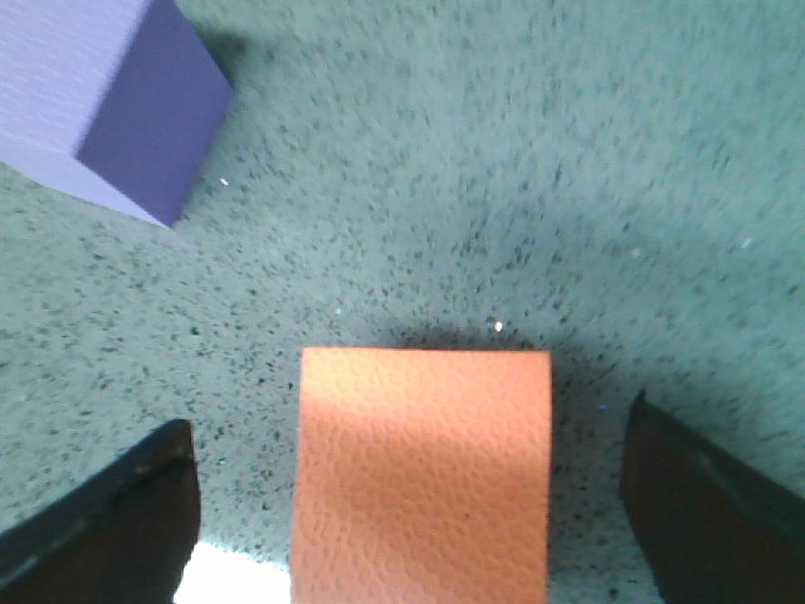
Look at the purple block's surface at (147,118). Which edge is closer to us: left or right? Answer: Left.
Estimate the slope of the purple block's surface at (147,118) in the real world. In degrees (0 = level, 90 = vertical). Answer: 90 degrees.
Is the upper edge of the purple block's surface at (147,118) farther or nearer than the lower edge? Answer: Nearer.
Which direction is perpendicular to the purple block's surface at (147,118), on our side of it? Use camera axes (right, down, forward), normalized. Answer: x=0.93, y=0.33, z=-0.17
